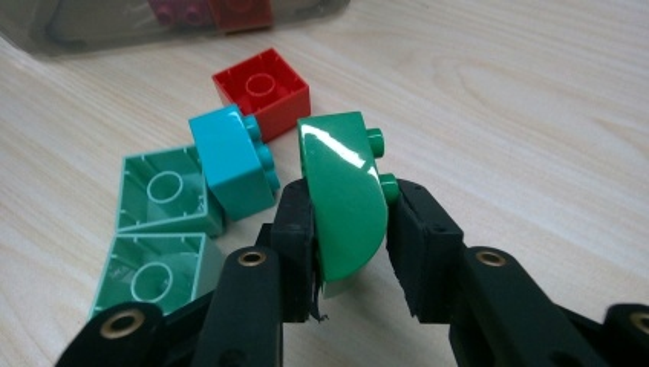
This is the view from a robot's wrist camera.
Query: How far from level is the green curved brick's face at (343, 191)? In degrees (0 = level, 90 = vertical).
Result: 15°.
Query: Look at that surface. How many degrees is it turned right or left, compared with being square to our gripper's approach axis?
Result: Left by 3°.
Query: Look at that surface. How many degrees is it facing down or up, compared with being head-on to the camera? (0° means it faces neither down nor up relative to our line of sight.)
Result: Up by 12°.
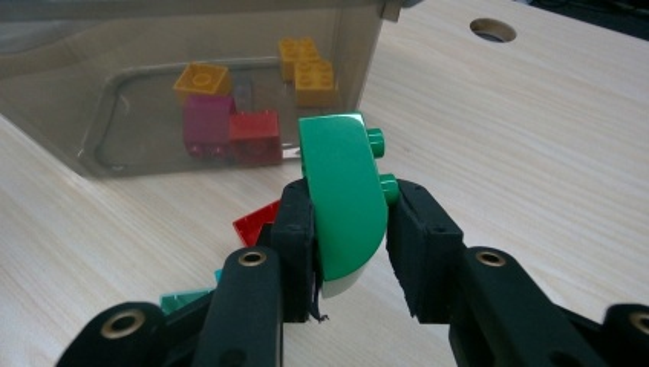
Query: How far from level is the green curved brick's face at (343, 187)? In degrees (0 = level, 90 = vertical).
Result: 13°.
